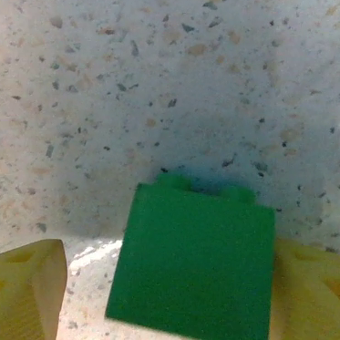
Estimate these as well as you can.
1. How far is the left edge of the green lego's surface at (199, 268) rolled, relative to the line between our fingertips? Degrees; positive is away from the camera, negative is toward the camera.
-1
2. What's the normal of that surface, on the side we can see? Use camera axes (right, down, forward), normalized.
[0.05, -0.28, -0.96]
